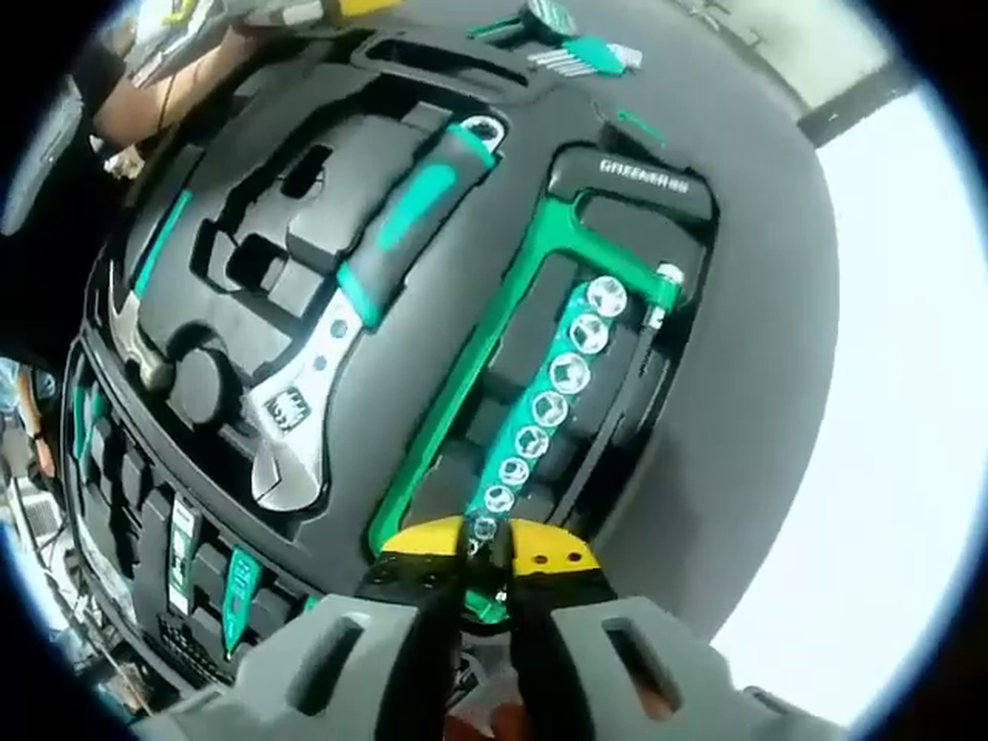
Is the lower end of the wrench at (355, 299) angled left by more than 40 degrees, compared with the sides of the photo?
Nope.
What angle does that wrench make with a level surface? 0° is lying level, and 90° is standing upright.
1 degree.
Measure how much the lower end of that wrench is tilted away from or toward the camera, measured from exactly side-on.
3 degrees toward.
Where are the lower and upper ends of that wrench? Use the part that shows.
(258, 504) and (496, 119)
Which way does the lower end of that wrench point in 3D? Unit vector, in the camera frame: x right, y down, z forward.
x=-0.51, y=0.86, z=-0.07
